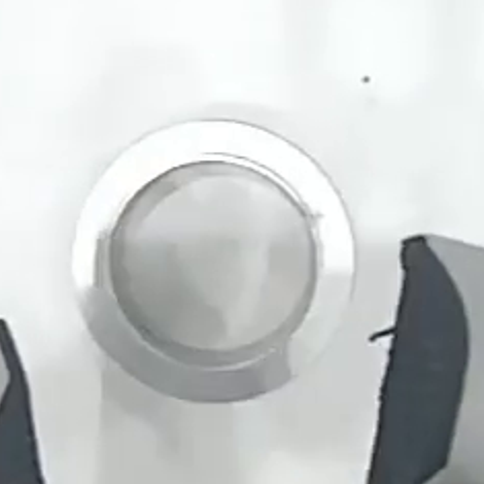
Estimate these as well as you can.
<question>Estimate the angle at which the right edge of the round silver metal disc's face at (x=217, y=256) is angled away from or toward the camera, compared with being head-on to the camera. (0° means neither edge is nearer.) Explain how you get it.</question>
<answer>Normal (right, down, forward): (-0.06, 0.09, -0.99)
Result: Toward the camera by 5°</answer>
